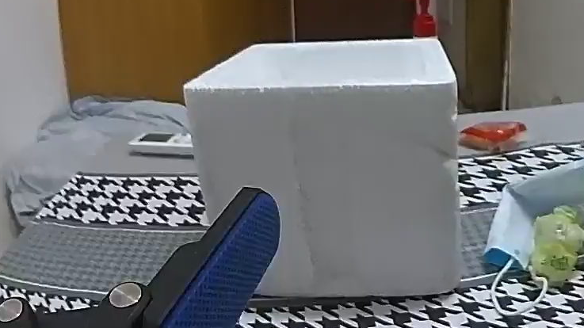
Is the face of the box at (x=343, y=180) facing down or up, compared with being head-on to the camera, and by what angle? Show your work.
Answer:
Normal (right, down, forward): x=-0.19, y=0.40, z=-0.90
Result: 25° down
